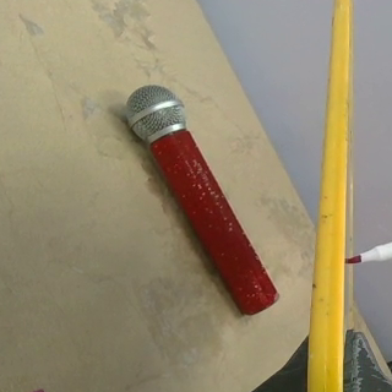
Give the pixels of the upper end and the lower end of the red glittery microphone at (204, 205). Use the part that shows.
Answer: (140, 88) and (263, 310)
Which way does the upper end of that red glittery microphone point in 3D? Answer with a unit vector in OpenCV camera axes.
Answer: (-0.46, -0.89, 0.07)
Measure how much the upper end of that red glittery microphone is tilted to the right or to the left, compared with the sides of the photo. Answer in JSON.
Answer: {"direction": "left", "degrees": 29}
